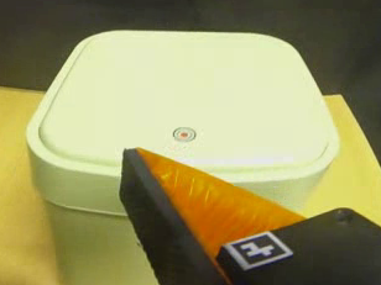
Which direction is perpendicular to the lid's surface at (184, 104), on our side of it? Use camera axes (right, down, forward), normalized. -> (0.10, -0.72, -0.69)
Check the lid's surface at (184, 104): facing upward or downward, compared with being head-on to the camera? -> up
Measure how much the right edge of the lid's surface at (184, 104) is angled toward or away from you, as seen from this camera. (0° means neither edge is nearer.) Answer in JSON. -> {"direction": "away", "degrees": 7}
